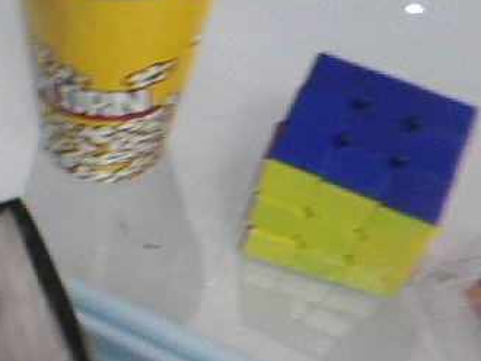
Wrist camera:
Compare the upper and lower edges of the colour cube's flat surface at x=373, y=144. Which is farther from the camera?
The upper edge.
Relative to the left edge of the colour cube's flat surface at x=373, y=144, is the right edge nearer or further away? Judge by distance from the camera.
Further away.
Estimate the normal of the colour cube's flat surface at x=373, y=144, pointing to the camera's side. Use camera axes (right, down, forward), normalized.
(0.23, -0.56, -0.80)
